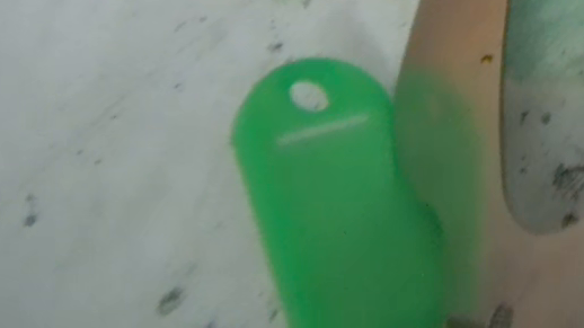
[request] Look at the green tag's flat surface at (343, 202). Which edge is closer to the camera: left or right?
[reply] The left edge.
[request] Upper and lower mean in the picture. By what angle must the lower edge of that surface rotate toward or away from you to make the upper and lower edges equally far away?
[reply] Turn it away from me by 27°.
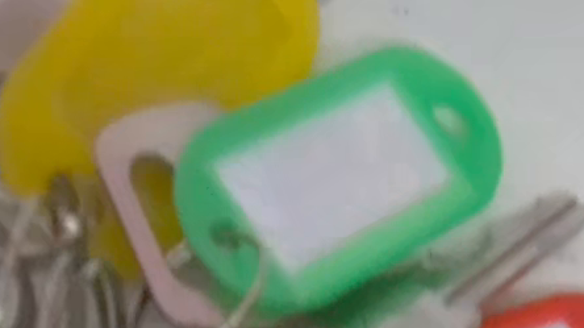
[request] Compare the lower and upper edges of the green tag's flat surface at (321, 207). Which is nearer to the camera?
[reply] The lower edge.
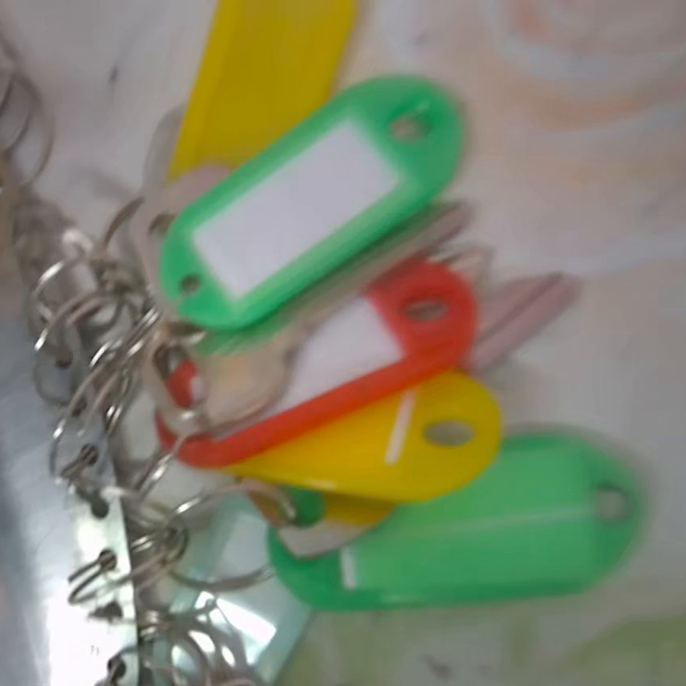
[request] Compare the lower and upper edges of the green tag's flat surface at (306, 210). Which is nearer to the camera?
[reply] The lower edge.
